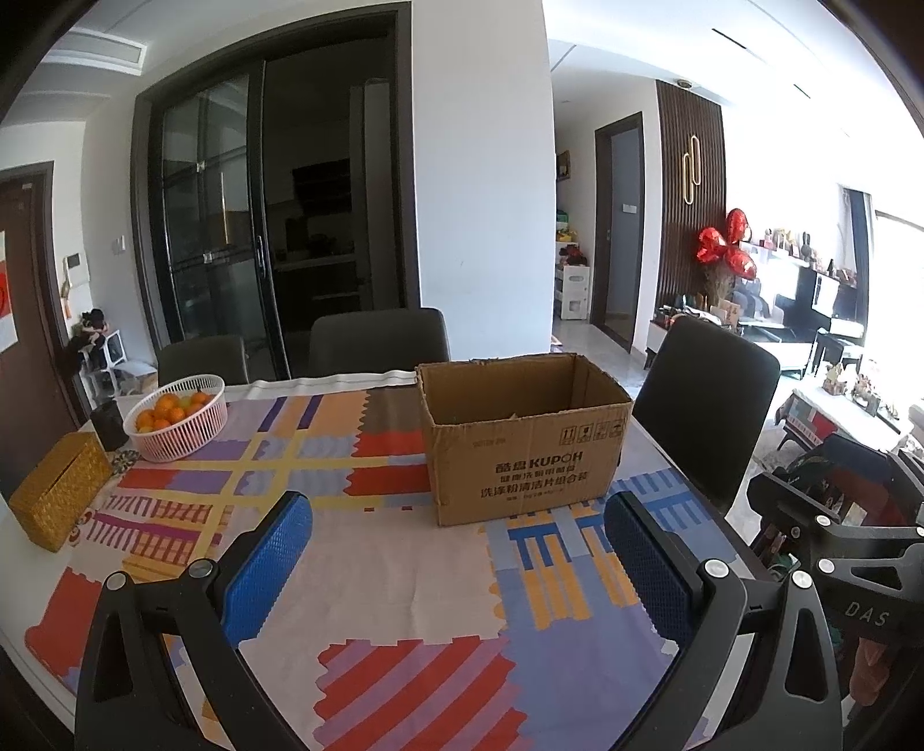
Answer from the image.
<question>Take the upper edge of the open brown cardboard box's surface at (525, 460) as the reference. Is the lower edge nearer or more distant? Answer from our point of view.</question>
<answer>more distant</answer>
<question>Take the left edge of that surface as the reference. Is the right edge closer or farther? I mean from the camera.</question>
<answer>farther</answer>
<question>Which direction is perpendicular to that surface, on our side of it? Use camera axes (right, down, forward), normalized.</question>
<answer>(0.17, 0.45, -0.88)</answer>
